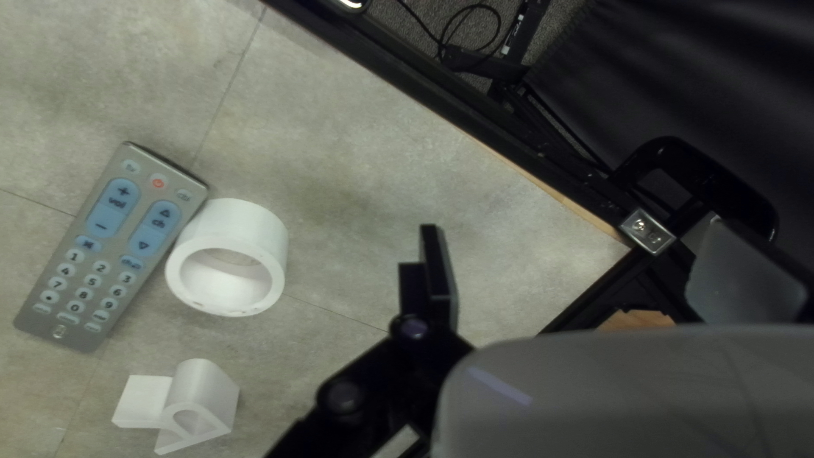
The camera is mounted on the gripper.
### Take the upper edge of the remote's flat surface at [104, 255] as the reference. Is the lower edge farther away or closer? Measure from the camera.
farther away

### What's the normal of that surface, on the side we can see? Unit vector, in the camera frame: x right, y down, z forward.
(0.16, 0.54, -0.83)

